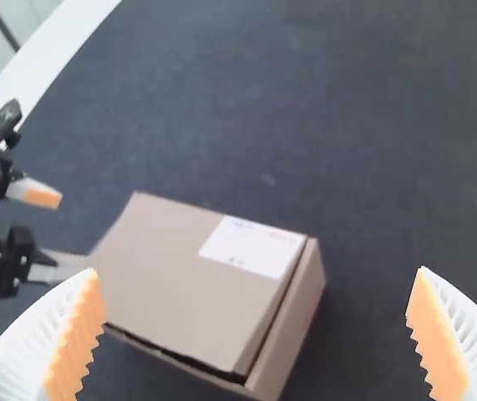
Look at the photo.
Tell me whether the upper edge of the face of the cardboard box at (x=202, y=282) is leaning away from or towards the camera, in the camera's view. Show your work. Normal (right, down, forward): x=-0.25, y=-0.59, z=-0.77
Result: Away from the camera
